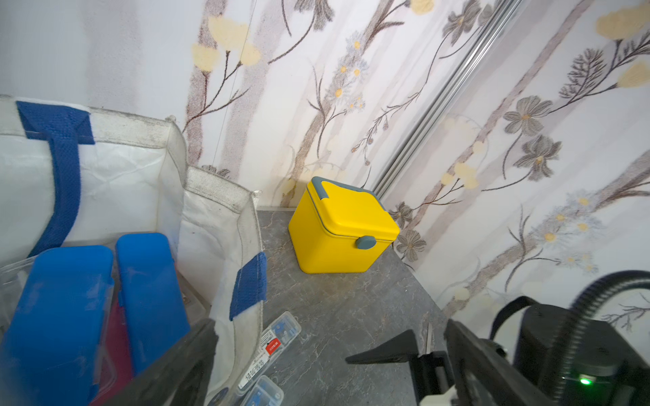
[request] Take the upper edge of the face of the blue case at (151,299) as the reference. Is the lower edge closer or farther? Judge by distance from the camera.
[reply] closer
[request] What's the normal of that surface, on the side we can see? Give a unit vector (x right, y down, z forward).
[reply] [0.54, -0.65, -0.54]
